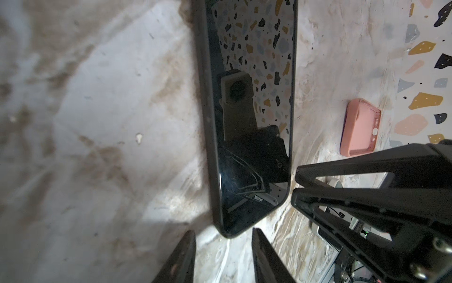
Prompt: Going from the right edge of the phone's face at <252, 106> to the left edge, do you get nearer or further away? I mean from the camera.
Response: Nearer.

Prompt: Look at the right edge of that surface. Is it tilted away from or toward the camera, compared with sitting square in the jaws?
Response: Away.

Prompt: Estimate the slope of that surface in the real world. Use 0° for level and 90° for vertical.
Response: 4 deg.

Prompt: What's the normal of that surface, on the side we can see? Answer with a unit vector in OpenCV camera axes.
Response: [0.54, 0.12, -0.83]

